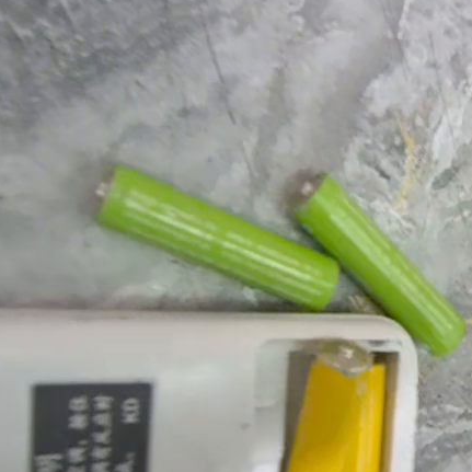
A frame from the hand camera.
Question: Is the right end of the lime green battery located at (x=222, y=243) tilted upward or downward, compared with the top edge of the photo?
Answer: Down.

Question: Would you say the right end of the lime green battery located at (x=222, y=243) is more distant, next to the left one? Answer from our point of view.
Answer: Yes.

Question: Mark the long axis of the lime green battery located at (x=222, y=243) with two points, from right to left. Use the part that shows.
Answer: (x=335, y=292) and (x=99, y=190)

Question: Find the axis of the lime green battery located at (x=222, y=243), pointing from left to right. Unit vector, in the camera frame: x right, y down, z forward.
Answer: (0.91, 0.38, 0.19)

